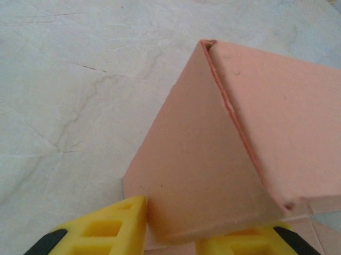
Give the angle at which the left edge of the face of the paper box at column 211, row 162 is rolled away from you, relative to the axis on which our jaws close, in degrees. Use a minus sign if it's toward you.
62
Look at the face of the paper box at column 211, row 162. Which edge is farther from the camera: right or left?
left
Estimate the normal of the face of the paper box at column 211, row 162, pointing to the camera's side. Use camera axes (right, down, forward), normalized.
x=-0.88, y=-0.03, z=-0.47
